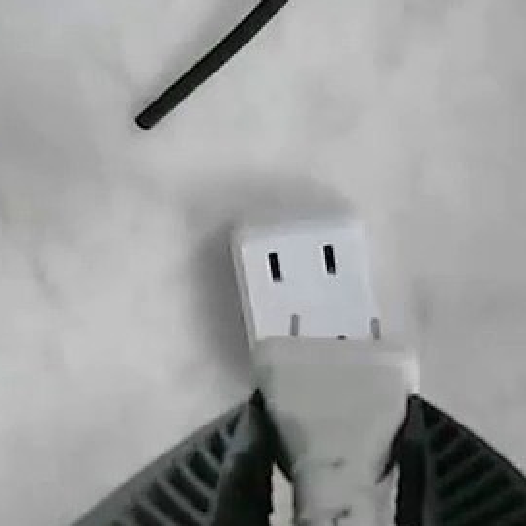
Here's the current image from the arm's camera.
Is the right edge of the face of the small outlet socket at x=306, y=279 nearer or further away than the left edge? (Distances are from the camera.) Further away
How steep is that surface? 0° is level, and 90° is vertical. 5°
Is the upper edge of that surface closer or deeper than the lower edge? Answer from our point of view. Closer
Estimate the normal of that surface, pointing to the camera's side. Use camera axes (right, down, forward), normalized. [0.09, 0.15, -0.98]
